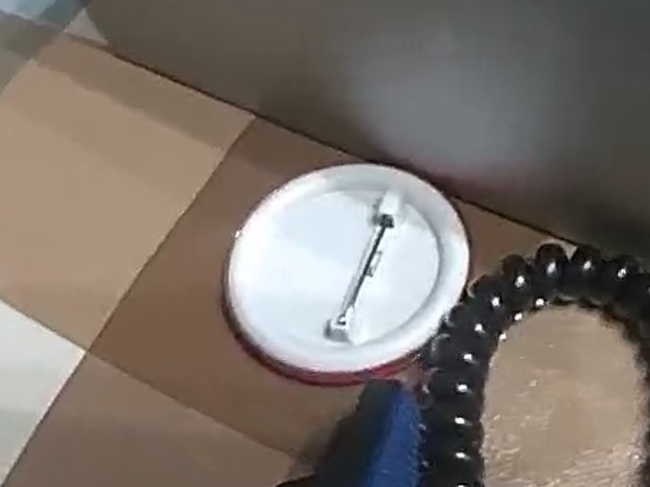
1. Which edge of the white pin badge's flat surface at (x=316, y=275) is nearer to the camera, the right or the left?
Right.
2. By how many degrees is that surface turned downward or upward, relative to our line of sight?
Up by 35 deg.
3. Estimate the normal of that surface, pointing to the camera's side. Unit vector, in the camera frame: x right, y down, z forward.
(-0.17, -0.59, -0.79)
